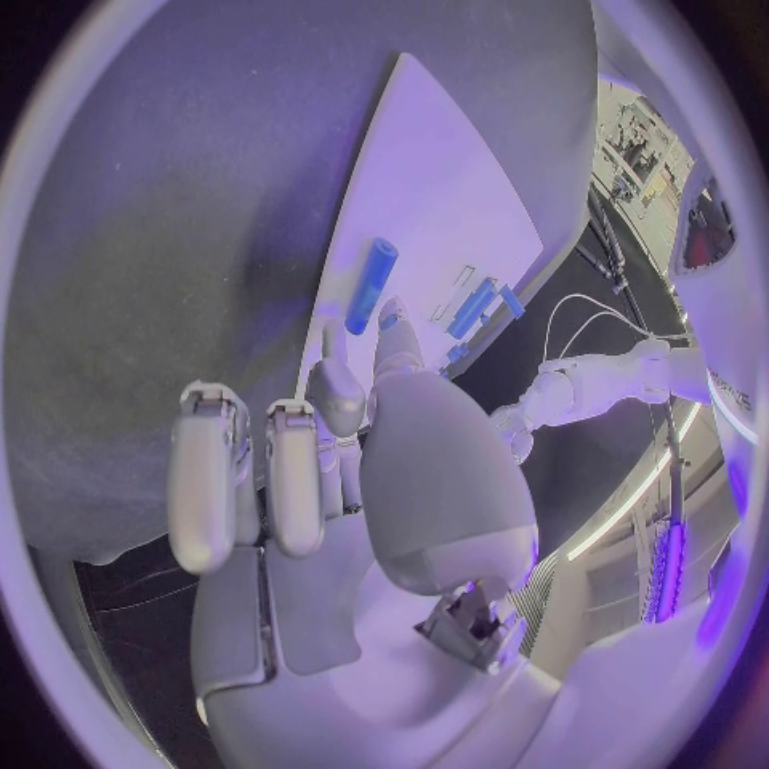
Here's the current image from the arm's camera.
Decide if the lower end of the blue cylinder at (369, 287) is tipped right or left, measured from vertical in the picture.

left

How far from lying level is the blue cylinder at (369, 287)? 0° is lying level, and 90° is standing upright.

0 degrees

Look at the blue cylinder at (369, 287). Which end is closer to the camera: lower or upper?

upper

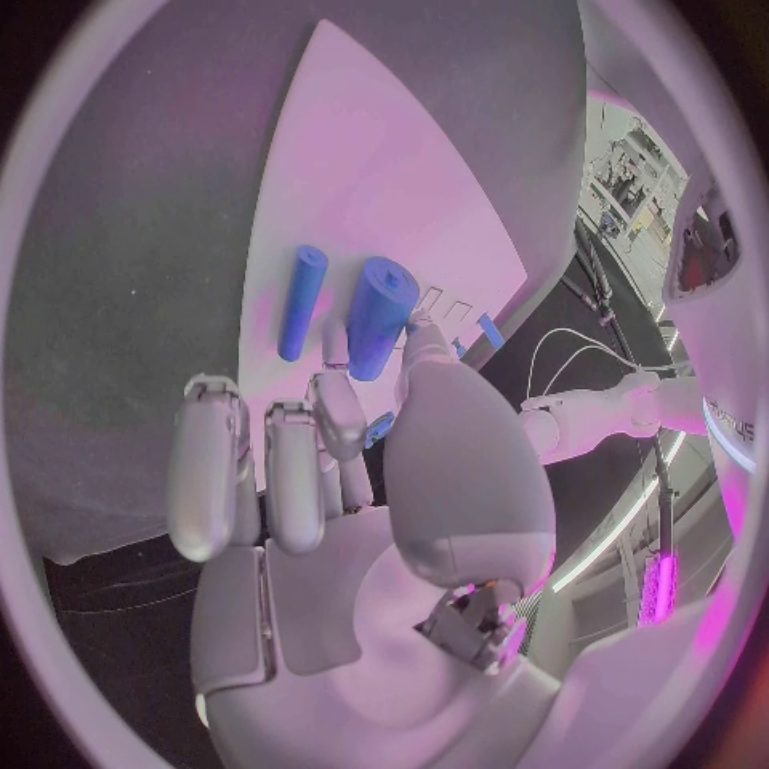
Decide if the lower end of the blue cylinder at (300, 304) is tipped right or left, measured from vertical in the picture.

left

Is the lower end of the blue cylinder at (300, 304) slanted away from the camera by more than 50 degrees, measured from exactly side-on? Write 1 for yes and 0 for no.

0

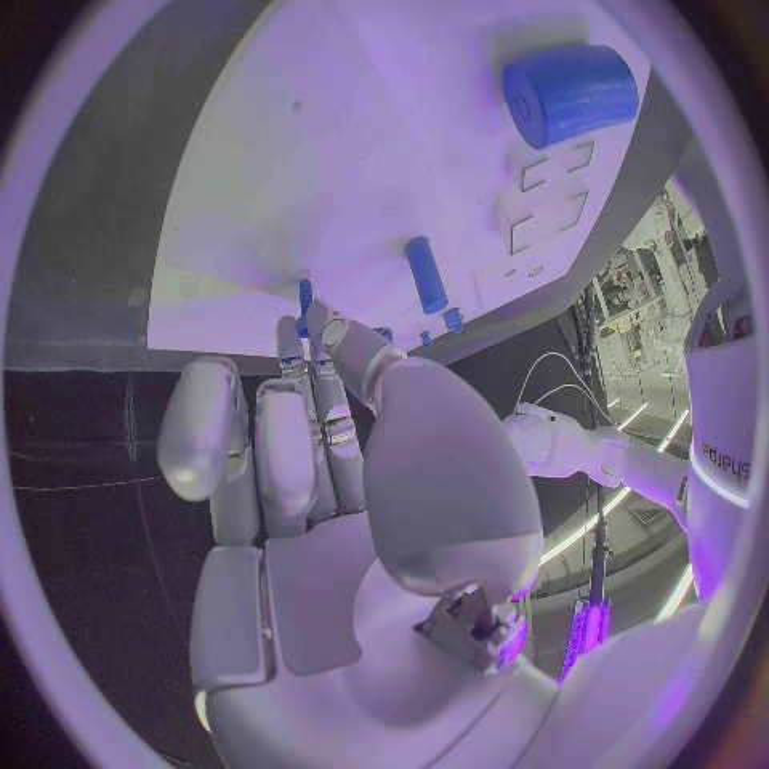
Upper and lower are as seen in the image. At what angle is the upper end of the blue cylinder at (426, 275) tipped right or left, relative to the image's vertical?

left by 19 degrees

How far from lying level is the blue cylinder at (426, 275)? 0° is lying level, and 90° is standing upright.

84 degrees

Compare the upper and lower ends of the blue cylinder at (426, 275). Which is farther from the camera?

upper

